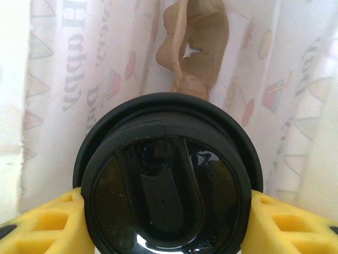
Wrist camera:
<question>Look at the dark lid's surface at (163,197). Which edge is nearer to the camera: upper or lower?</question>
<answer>upper</answer>
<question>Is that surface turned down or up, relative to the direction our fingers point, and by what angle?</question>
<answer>up by 20°</answer>
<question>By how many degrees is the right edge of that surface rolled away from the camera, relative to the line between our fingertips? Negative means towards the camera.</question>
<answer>0</answer>
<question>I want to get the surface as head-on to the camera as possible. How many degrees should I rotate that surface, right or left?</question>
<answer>turn it right by 2°</answer>
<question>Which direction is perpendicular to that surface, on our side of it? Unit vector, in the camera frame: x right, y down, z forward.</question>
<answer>x=-0.01, y=0.10, z=-0.99</answer>
